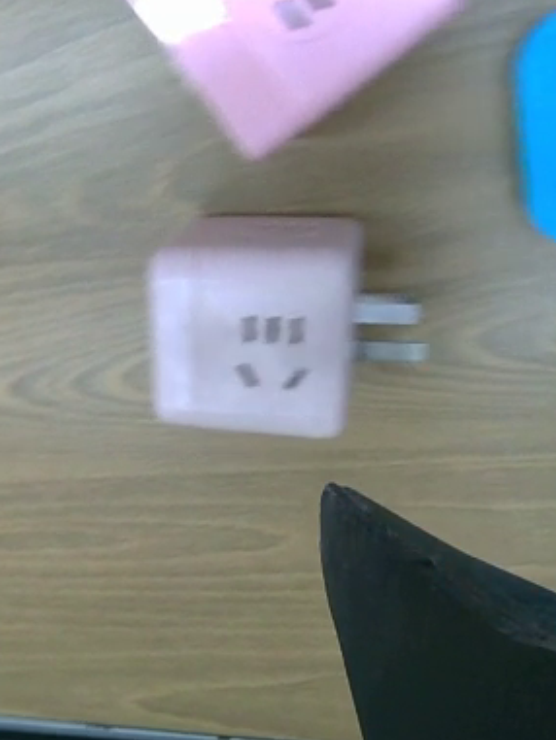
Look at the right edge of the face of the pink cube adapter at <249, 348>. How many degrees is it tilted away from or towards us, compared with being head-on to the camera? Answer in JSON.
{"direction": "towards", "degrees": 11}
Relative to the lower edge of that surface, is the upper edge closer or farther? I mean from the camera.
closer
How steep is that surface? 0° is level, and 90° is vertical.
1°
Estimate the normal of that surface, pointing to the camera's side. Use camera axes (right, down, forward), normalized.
[-0.15, 0.36, -0.92]
